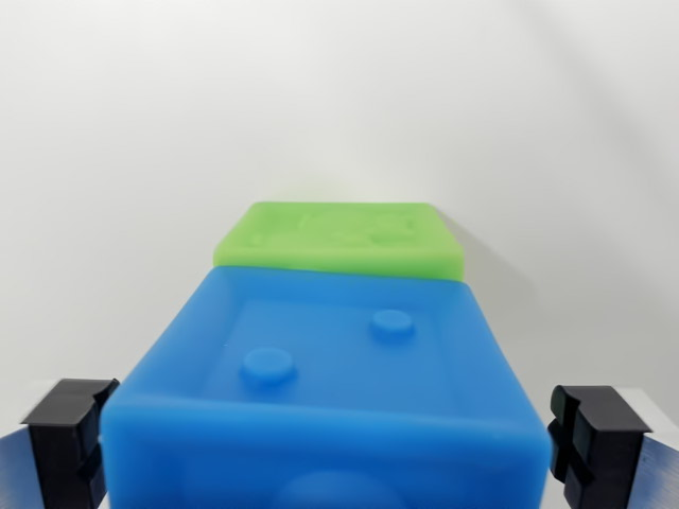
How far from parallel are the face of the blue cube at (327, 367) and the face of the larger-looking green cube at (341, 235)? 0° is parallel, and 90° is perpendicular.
3 degrees

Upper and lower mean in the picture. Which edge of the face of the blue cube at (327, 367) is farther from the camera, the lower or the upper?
upper

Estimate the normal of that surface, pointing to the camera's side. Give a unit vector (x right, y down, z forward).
(0.06, -0.94, -0.32)

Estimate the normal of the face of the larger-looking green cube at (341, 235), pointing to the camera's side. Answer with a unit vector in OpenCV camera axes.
(0.00, -0.95, -0.32)

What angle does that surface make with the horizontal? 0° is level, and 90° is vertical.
87 degrees

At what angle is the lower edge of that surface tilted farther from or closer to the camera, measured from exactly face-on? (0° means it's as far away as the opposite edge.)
73 degrees closer

